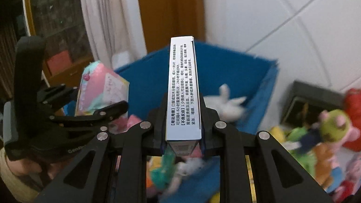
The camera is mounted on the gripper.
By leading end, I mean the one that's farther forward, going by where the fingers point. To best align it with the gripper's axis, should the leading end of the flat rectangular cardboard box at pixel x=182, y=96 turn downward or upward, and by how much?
Turn it 34° downward

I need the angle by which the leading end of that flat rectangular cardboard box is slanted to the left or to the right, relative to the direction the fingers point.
1° to the left

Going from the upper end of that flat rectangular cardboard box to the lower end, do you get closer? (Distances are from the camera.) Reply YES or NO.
YES

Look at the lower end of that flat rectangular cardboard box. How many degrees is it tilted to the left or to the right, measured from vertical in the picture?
0°

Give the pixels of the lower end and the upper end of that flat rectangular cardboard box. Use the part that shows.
x=183, y=155 and x=182, y=36

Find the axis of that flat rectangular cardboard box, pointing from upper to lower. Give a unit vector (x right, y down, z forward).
[0.00, 0.92, -0.40]

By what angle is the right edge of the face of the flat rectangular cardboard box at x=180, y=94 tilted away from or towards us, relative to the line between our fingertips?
3° towards us

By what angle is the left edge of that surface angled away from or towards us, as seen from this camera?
4° away from us

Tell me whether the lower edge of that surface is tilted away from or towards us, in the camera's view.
Towards us

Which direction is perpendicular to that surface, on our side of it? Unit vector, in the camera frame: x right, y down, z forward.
[-0.07, -0.41, -0.91]

